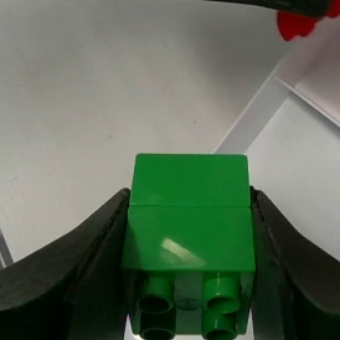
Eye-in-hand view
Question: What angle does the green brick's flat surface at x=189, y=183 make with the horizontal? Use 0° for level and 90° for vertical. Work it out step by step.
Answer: Normal (right, down, forward): [-0.05, -0.68, -0.73]
Up: [-0.53, -0.08, -0.84]
Result: 46°

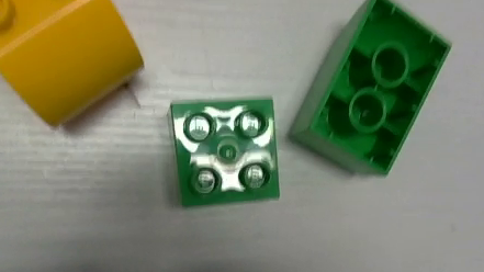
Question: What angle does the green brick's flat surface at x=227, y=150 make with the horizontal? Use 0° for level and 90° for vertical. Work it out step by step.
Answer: Normal (right, down, forward): [0.20, -0.06, -0.98]
Up: [0.20, -0.09, -0.97]
Result: 2°

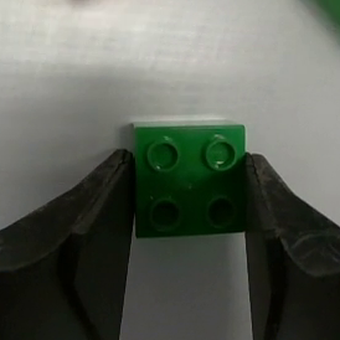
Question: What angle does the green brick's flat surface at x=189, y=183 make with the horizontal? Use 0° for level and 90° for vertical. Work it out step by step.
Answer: Normal (right, down, forward): [0.06, 0.19, -0.98]
Up: [0.14, 0.16, -0.98]
Result: 5°

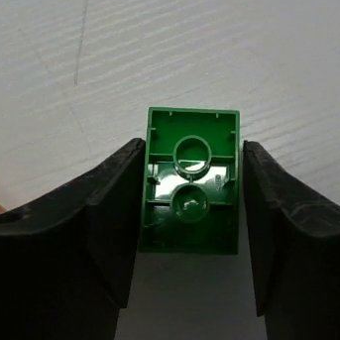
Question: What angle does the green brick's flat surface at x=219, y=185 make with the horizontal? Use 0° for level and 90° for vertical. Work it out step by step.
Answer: Normal (right, down, forward): [-0.04, -0.10, -0.99]
Up: [-0.05, -0.11, -0.99]
Result: 1°

